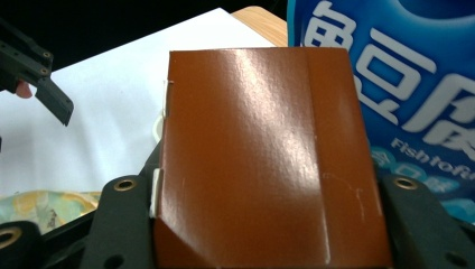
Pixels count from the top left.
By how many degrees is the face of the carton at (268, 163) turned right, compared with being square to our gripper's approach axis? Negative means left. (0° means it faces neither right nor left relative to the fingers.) -1
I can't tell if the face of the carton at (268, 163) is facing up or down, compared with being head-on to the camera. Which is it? Up.
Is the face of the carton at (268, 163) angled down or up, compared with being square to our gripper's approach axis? Up.
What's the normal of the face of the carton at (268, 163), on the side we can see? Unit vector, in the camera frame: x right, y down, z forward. (0.00, -0.38, -0.92)
